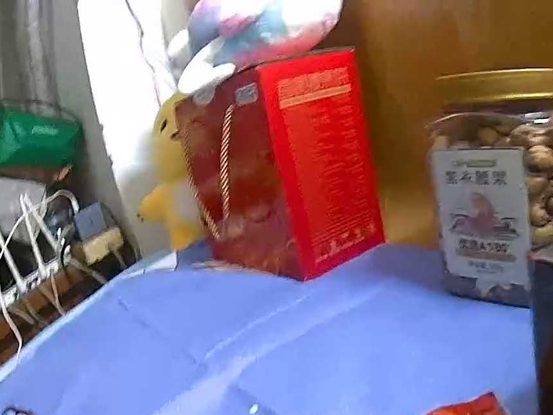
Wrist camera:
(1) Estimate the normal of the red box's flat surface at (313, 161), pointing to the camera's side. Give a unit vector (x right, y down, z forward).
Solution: (0.49, 0.04, -0.87)
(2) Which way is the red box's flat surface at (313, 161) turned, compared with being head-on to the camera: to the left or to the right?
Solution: right
